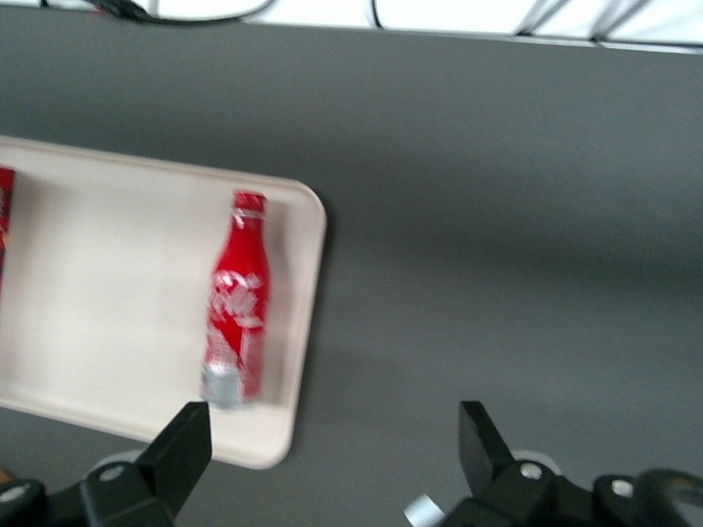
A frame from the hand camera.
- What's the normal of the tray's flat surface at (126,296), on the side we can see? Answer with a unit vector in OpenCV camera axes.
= x=-0.14, y=-0.01, z=-0.99
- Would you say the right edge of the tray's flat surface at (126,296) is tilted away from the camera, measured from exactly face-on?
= No.
